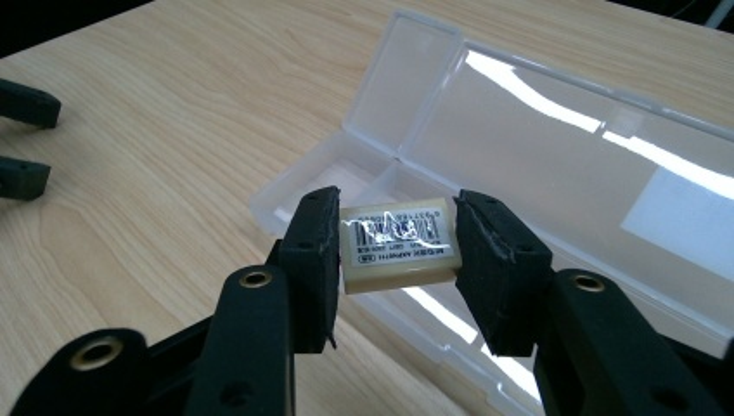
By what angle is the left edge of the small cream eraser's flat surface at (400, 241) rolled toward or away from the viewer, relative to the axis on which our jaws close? 3° away from the viewer
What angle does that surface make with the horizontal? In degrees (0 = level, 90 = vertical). 8°
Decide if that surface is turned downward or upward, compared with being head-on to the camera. upward
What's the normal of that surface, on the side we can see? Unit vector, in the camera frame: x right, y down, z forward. x=-0.05, y=-0.51, z=-0.86
